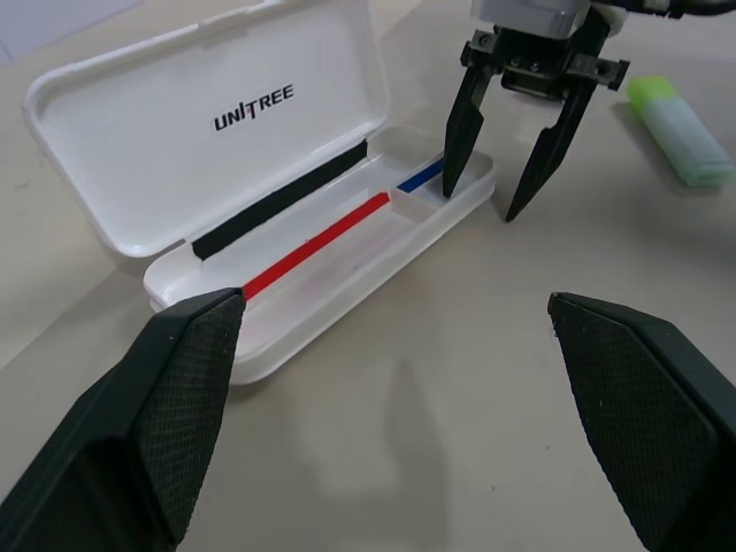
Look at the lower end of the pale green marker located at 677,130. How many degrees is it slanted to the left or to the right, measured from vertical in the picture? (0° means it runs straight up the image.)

34 degrees to the right

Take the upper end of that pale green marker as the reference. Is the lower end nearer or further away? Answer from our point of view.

nearer

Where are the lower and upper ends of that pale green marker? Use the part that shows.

716,187 and 639,73

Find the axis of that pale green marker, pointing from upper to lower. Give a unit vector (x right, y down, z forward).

x=-0.08, y=0.76, z=-0.65

